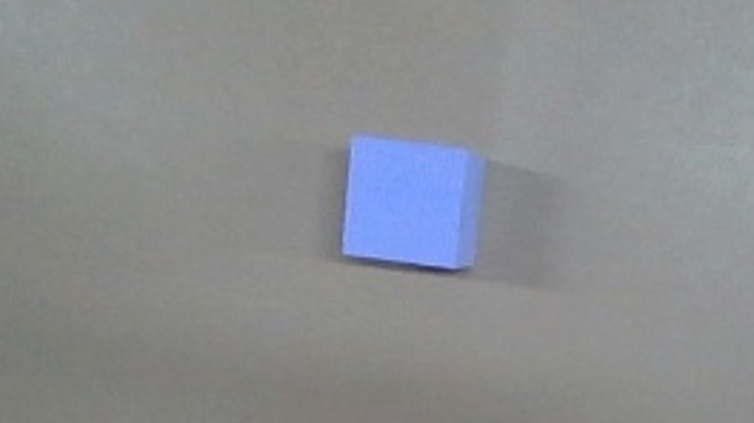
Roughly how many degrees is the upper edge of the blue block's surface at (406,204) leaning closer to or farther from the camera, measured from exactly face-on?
closer by 3°

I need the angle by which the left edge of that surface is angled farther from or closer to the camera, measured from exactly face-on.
farther by 14°

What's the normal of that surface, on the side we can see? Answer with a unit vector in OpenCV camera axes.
x=-0.27, y=0.06, z=-0.96

